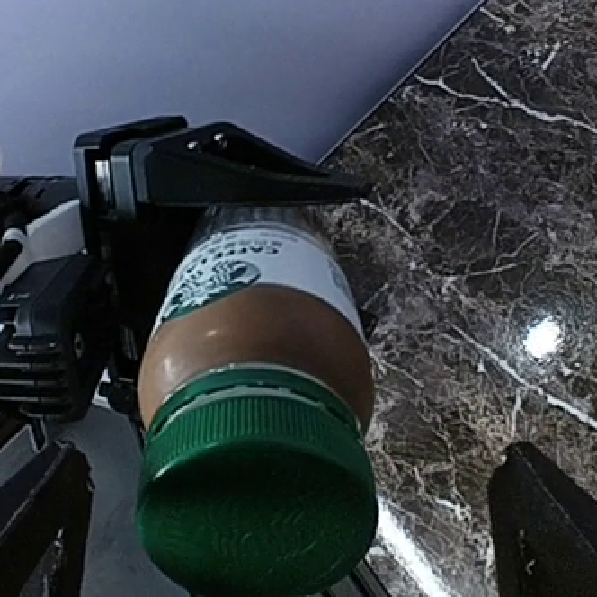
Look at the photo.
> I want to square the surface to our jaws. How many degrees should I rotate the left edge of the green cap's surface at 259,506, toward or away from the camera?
Turn it away from the camera by 2 deg.
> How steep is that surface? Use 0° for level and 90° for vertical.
53 deg.
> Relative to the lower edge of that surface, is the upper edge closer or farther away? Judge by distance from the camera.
Closer.
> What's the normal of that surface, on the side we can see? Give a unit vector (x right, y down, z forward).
(0.03, 0.29, -0.96)
